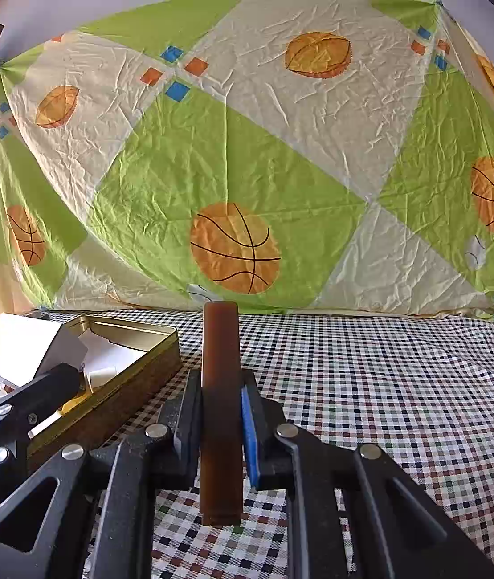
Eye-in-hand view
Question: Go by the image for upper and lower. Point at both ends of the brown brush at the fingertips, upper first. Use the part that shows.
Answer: (221, 302) and (221, 526)

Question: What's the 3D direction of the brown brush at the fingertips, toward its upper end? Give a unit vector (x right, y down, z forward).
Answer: (-0.06, -0.81, 0.59)

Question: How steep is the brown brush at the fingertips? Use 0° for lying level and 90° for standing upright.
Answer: 38°

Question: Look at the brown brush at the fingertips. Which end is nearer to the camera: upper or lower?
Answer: Lower

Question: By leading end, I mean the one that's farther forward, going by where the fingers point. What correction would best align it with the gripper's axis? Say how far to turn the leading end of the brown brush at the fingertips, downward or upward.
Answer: Turn it 42° down

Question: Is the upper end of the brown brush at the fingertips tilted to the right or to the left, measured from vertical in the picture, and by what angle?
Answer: 0°

